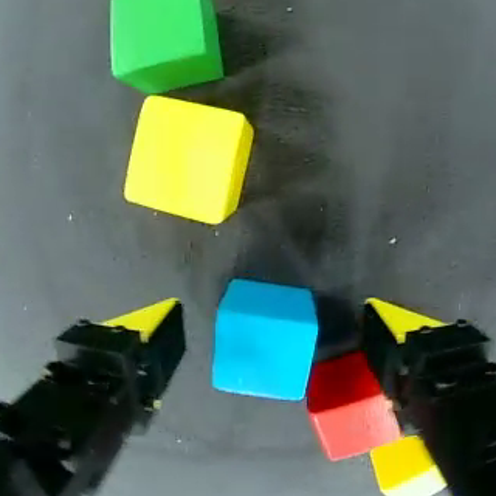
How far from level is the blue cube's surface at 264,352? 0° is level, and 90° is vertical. 1 degree
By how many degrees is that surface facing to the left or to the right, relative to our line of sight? left by 4 degrees
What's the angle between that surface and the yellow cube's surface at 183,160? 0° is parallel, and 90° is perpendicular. 3 degrees
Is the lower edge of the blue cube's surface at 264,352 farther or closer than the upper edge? farther
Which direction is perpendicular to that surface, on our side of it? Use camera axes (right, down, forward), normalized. x=-0.11, y=0.21, z=-0.97
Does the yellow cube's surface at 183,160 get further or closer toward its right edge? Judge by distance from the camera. closer
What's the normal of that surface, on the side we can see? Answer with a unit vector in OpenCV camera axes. x=-0.09, y=0.26, z=-0.96
